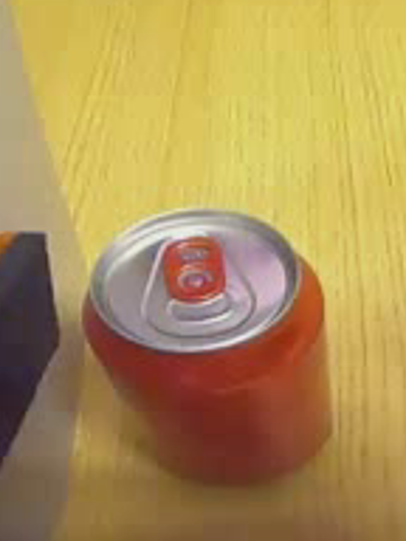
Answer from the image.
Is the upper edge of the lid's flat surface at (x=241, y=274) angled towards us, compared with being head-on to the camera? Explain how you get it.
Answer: Normal (right, down, forward): (-0.15, -0.49, -0.86)
Result: no
